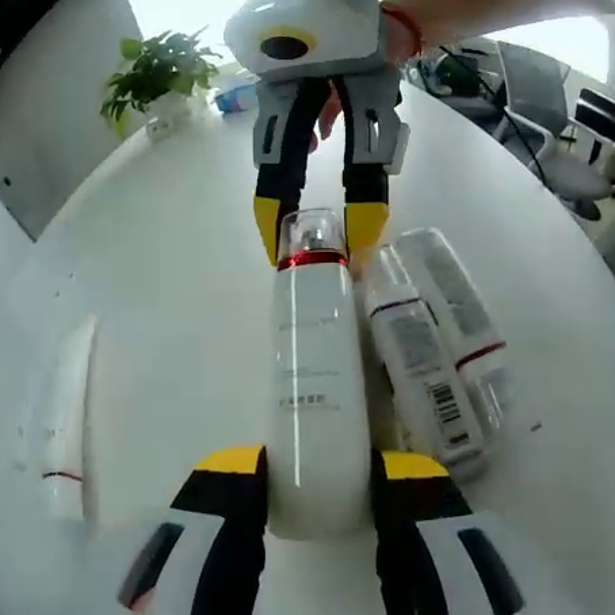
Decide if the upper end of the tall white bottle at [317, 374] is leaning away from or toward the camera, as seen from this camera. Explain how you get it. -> Ends: upper [310, 209]; lower [325, 538]
Axis, lower to upper (right, down, forward): (-0.02, -0.82, 0.57)
Result: away
